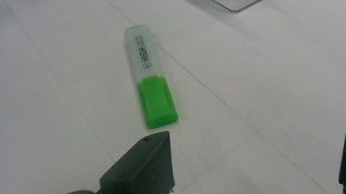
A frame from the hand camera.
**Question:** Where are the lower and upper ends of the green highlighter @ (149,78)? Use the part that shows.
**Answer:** (164,125) and (133,26)

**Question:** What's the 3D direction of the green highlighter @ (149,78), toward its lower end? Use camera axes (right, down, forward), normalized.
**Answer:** [0.24, 0.67, -0.70]

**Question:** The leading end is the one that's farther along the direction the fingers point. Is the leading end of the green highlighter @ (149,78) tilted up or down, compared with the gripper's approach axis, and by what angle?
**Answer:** Up by 38°

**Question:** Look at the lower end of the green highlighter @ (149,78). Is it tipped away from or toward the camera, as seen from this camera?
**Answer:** Toward

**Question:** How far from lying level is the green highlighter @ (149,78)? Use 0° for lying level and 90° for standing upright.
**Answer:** 1°

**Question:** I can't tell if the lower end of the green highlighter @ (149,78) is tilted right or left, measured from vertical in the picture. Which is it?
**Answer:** Right

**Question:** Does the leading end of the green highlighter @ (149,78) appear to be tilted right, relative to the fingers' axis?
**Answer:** No

